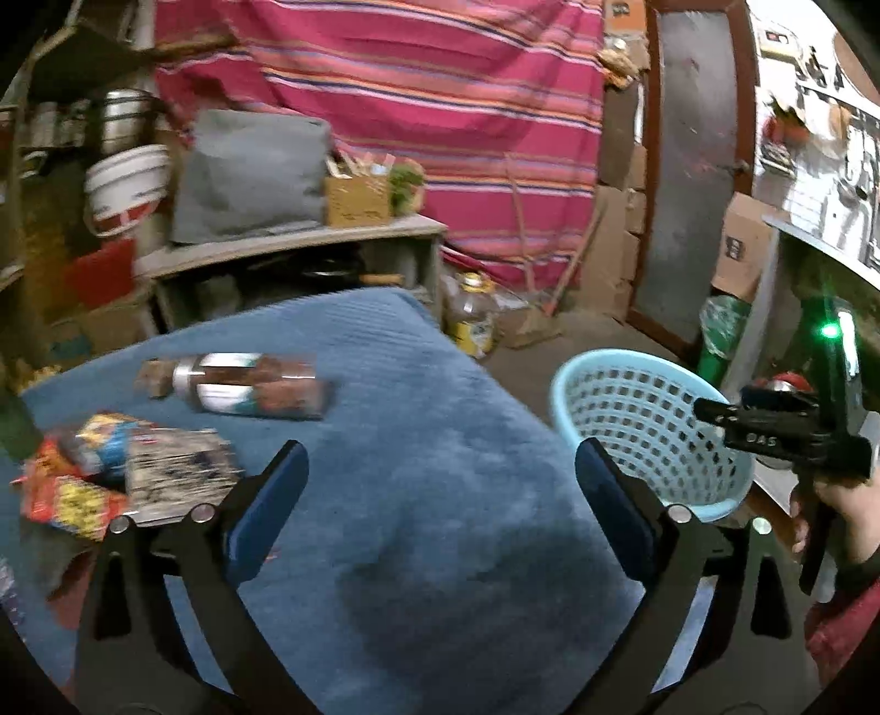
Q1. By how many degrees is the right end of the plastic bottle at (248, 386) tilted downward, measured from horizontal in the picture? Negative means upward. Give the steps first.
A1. Ends: right (325, 391); left (172, 378)
Result: 5

